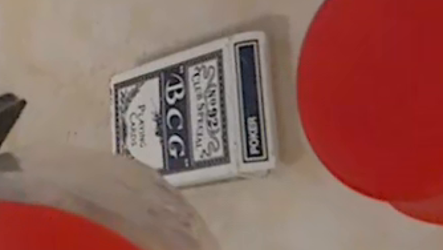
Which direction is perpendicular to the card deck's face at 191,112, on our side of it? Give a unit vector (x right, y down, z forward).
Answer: (-0.65, -0.11, -0.75)
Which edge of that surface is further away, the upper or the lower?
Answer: the upper edge
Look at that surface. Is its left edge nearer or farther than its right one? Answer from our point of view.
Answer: farther
